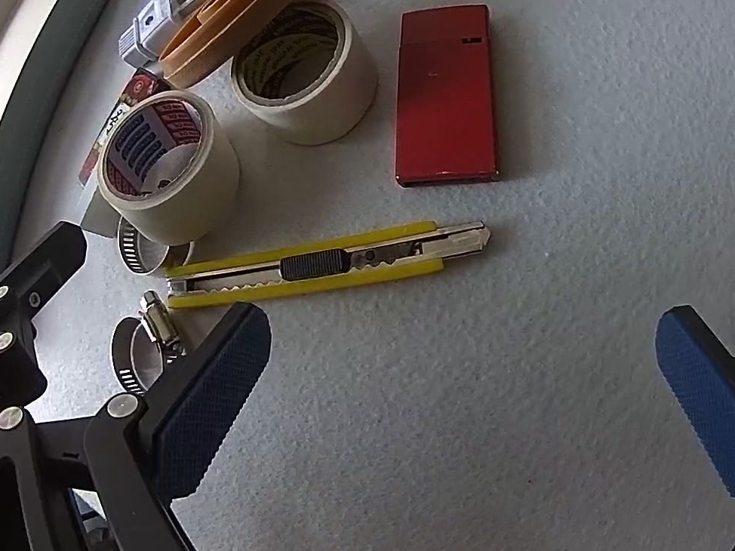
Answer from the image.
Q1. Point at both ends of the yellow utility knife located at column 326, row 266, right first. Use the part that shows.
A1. column 490, row 234 and column 164, row 292

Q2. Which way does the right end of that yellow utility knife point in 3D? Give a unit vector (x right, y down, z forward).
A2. [0.94, -0.17, -0.30]

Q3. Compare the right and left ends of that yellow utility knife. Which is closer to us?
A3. the right end

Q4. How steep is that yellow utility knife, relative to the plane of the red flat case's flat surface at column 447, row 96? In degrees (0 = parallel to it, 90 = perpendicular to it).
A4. 1 degree

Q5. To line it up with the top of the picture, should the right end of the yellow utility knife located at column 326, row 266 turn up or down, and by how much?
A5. turn it down by 10 degrees

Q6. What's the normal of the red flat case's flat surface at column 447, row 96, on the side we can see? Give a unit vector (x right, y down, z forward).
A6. [-0.33, -0.09, -0.94]

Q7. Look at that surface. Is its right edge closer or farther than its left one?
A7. closer

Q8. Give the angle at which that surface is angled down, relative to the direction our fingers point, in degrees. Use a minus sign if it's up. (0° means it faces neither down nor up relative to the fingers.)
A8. -32

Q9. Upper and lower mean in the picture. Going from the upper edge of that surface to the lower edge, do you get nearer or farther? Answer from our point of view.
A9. nearer

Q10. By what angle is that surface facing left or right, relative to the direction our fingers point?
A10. left by 10 degrees

